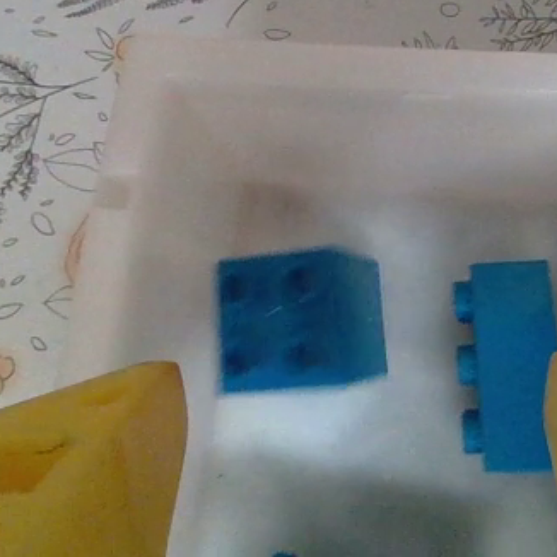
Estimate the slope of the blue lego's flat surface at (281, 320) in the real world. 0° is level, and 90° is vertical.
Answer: 4°
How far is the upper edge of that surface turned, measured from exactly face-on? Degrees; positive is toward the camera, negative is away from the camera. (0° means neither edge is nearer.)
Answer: -2
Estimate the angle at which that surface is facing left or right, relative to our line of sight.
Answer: left by 10°
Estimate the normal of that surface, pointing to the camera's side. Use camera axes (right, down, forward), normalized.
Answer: [-0.18, -0.09, -0.98]
